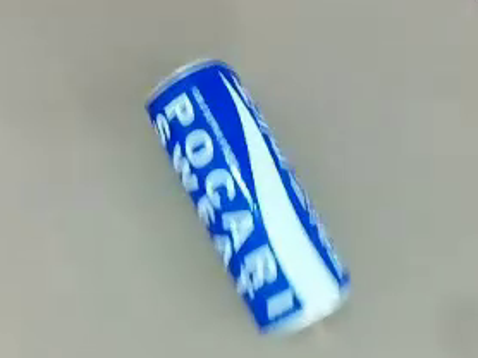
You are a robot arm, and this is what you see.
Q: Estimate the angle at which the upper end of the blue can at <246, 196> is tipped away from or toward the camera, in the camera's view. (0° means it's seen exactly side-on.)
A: 7 degrees away.
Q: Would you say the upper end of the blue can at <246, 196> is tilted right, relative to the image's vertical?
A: No.
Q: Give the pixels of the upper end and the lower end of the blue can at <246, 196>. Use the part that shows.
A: <177, 71> and <314, 322>
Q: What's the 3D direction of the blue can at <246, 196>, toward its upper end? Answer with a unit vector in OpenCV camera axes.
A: (-0.48, -0.87, 0.15)
